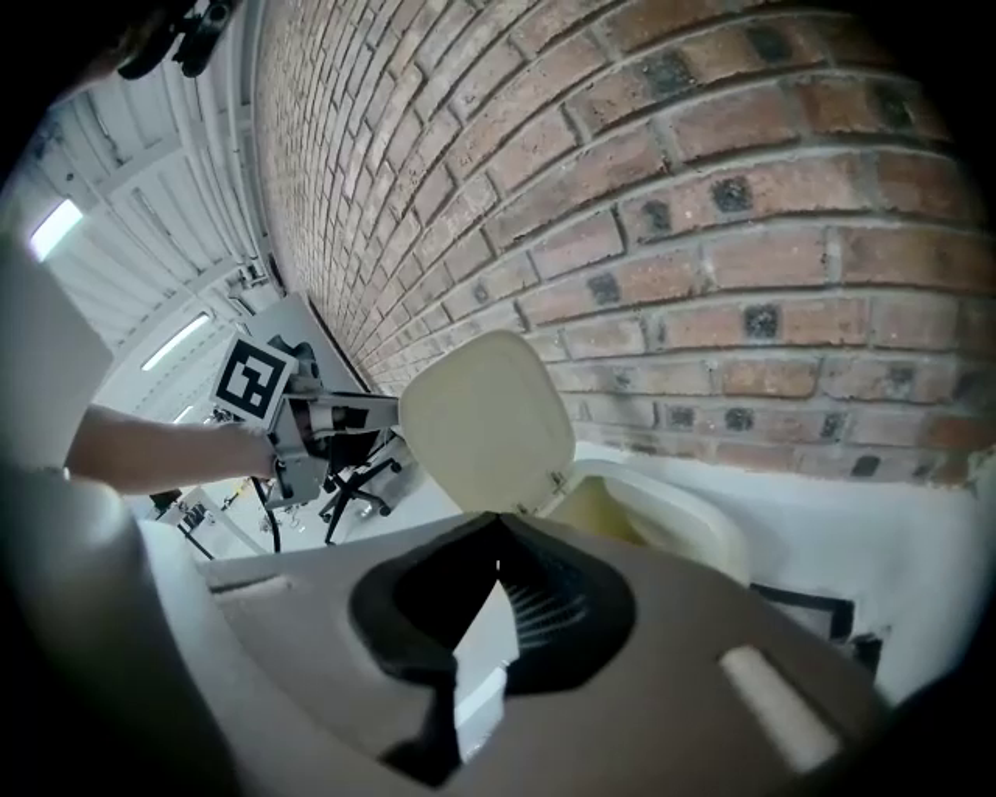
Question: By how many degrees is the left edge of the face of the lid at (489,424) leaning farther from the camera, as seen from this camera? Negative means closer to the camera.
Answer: -24

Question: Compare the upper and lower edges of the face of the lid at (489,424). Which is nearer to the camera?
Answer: the upper edge

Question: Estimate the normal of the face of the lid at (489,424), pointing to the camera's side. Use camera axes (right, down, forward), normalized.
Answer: x=0.43, y=0.12, z=-0.89

